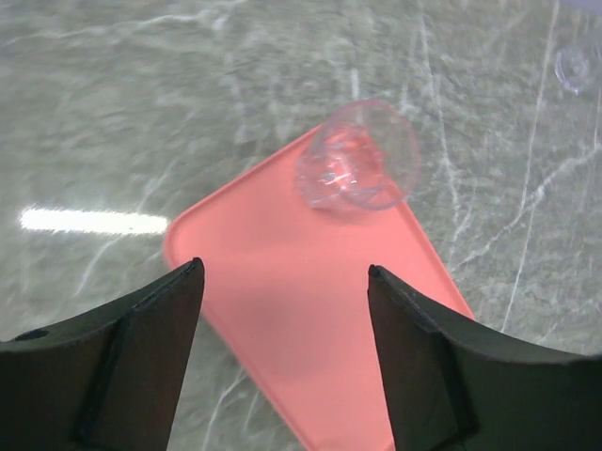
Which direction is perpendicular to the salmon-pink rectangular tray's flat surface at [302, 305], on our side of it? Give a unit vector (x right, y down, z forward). (0.35, -0.06, -0.94)
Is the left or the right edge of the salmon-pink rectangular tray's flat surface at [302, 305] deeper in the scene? right
